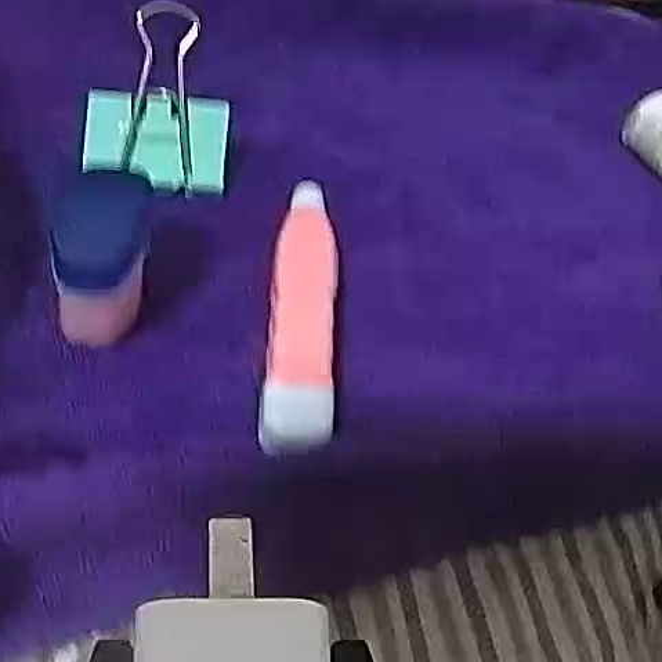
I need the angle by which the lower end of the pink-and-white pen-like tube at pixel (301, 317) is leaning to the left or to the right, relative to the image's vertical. 2 degrees left
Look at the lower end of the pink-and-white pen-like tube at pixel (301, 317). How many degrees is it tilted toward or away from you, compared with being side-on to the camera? 45 degrees toward
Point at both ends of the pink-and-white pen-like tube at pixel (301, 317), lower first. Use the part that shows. (296, 453) and (305, 181)
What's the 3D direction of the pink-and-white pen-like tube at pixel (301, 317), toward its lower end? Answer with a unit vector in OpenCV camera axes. [-0.01, 0.74, -0.68]
